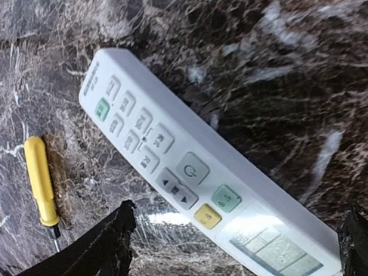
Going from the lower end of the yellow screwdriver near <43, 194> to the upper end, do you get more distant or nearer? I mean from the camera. nearer
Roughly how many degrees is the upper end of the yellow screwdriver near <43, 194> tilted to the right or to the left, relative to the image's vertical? 13° left
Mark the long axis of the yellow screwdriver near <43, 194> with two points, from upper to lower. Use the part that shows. <32, 136> and <60, 251>
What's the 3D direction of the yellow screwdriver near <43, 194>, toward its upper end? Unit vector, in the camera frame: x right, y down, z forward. [0.02, -0.95, -0.32]
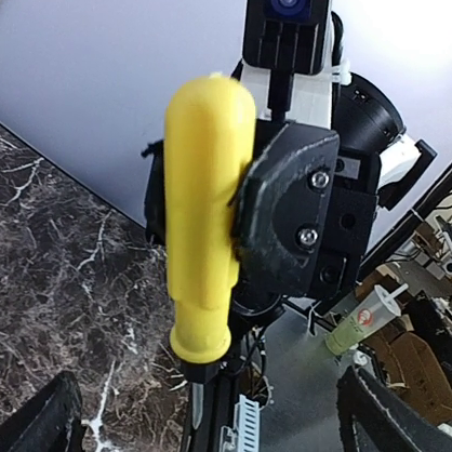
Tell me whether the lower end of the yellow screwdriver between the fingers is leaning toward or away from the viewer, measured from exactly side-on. away
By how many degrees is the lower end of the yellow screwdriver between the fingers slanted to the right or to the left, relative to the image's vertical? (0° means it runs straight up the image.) 1° left
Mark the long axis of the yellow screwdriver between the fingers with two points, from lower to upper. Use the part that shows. <198, 428> and <206, 74>
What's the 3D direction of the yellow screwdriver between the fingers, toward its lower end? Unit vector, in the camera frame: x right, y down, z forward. [-0.05, 0.82, 0.57]
